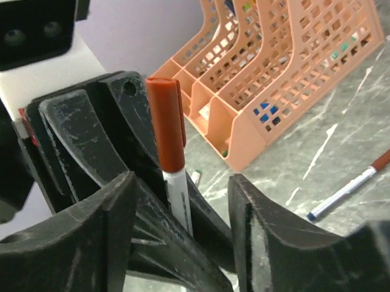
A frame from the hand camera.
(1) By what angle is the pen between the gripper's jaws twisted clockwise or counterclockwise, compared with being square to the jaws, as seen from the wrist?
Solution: 4° counterclockwise
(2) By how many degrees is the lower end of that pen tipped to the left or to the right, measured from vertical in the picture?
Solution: 8° to the right
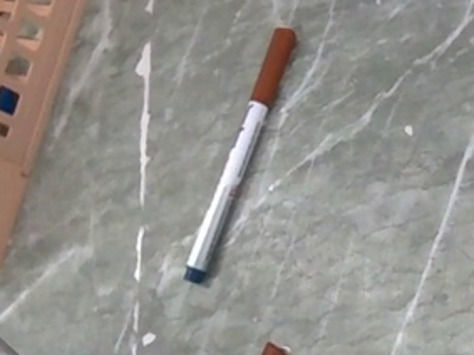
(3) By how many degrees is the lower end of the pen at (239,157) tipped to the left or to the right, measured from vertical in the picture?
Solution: 21° to the left
